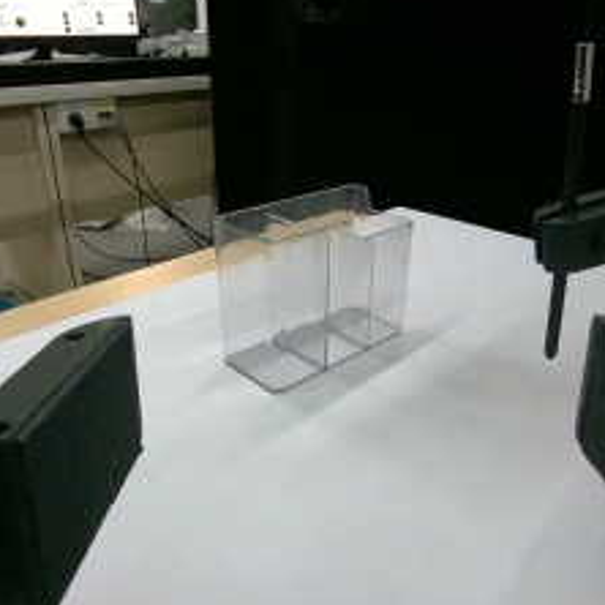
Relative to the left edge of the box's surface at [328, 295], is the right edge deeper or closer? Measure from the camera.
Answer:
deeper
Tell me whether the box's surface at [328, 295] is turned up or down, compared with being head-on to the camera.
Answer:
down
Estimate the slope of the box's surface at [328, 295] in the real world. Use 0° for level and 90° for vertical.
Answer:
88 degrees
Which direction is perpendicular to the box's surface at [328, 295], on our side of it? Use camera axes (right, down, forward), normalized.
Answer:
(0.64, 0.36, -0.68)
